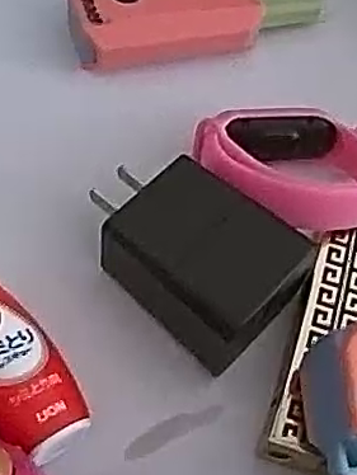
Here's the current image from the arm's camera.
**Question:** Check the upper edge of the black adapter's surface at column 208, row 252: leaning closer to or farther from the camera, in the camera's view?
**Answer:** Farther from the camera

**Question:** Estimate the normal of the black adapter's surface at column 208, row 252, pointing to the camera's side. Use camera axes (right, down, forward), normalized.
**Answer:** x=0.06, y=-0.56, z=-0.82

